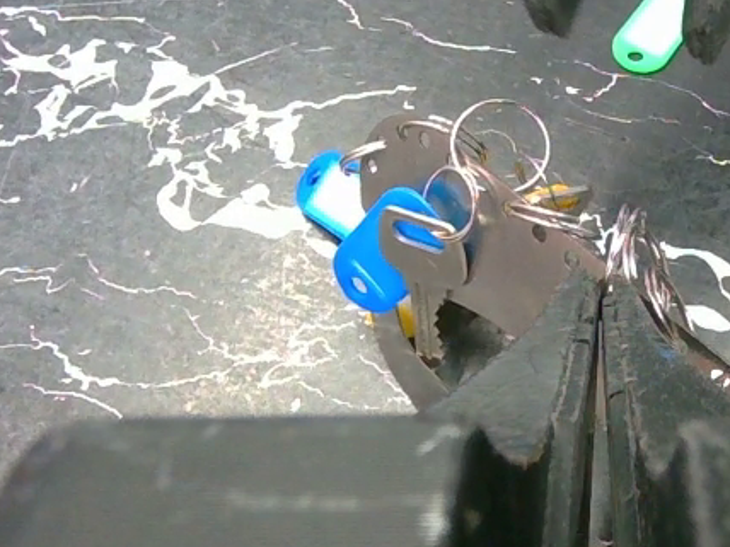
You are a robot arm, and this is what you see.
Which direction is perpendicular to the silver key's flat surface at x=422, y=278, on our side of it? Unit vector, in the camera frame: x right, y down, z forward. [-0.59, 0.62, -0.52]
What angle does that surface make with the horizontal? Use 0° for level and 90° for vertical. 70 degrees.
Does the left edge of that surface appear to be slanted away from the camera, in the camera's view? Yes.
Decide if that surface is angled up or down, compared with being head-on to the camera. Down.
